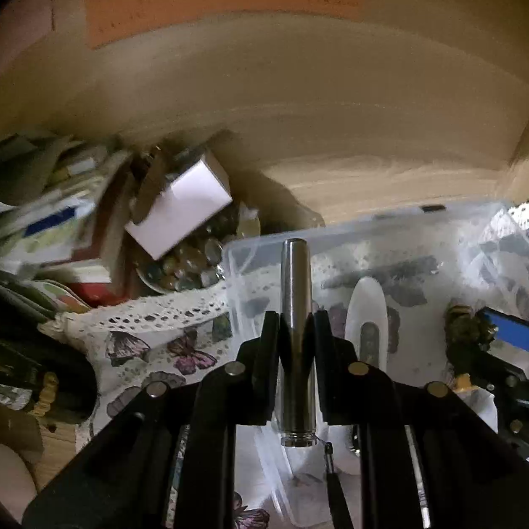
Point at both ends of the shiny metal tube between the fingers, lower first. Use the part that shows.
(296, 446) and (295, 238)
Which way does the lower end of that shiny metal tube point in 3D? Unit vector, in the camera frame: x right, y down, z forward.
x=-0.05, y=0.91, z=-0.42
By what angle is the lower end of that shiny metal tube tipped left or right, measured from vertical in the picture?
0°
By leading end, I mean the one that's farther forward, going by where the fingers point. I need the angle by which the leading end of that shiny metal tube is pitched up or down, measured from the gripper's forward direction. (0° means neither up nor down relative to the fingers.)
47° up
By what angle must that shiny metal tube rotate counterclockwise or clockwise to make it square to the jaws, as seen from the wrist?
turn it 1° clockwise
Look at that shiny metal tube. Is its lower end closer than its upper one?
yes
